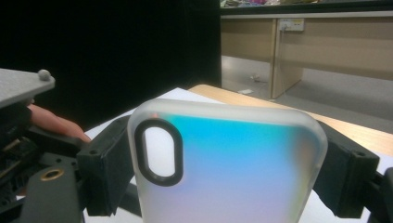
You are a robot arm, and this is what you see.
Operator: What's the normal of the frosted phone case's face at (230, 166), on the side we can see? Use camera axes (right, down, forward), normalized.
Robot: [-0.09, 0.38, -0.92]
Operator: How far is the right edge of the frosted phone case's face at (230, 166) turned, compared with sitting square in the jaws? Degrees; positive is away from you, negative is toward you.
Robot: -5
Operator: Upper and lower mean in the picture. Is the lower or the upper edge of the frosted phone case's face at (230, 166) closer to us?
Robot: upper
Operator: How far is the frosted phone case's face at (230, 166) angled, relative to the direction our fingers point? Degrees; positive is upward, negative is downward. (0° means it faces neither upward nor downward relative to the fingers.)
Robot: -5
